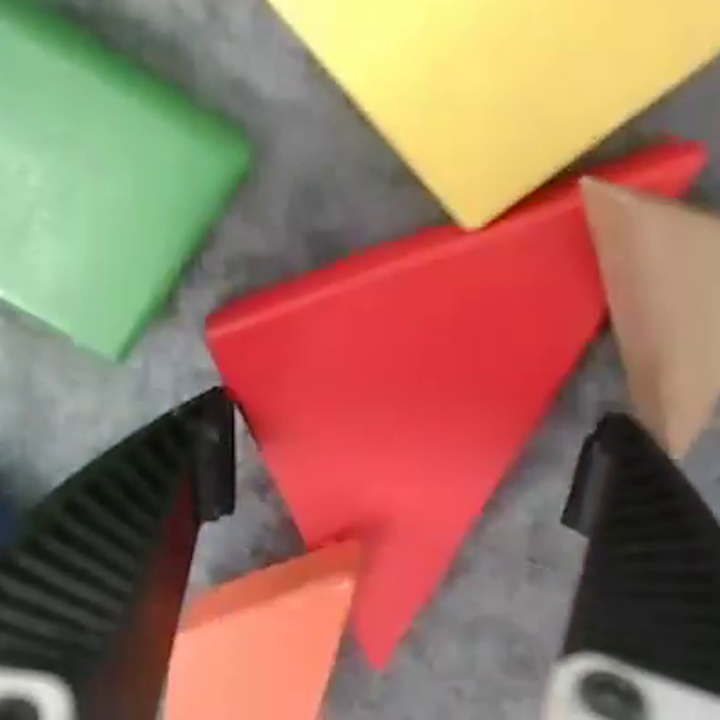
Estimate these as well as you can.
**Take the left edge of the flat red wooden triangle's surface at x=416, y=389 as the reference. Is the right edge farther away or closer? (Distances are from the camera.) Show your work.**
Normal (right, down, forward): x=0.07, y=0.51, z=-0.86
Result: farther away

